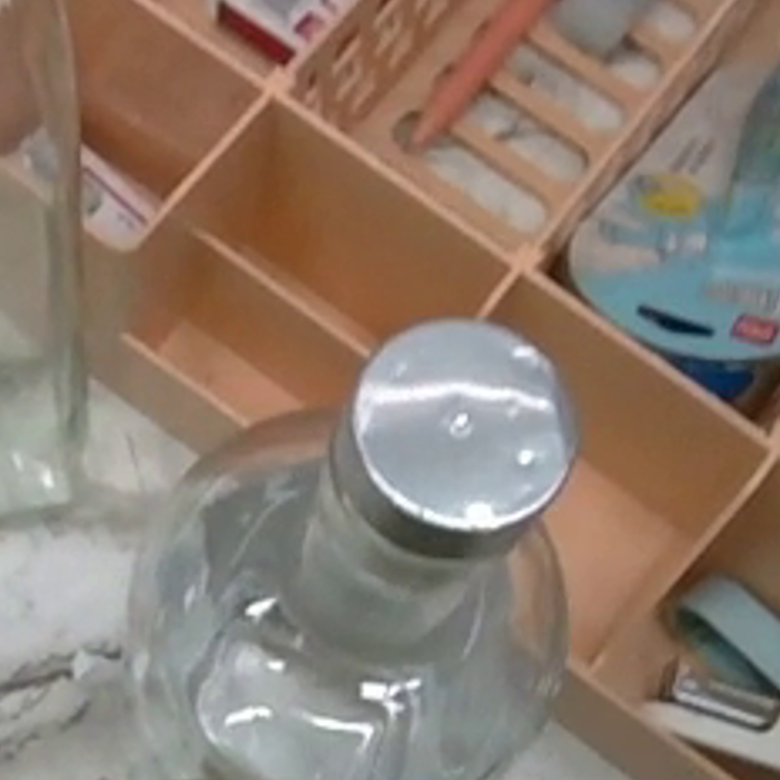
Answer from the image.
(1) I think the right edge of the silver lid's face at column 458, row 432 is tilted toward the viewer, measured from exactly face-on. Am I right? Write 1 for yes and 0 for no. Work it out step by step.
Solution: Normal (right, down, forward): x=0.18, y=-0.38, z=-0.91
Result: 0
